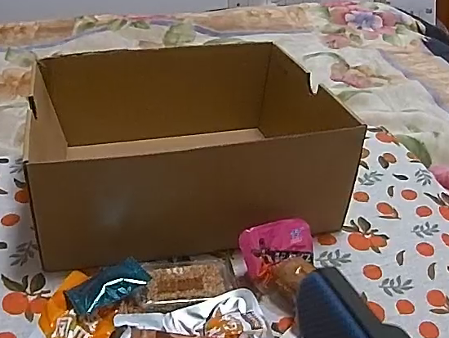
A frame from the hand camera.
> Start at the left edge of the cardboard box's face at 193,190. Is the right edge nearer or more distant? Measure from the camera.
More distant
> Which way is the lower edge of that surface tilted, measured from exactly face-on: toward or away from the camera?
Away from the camera
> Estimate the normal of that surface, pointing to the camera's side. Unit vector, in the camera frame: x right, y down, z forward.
(0.31, 0.55, -0.77)
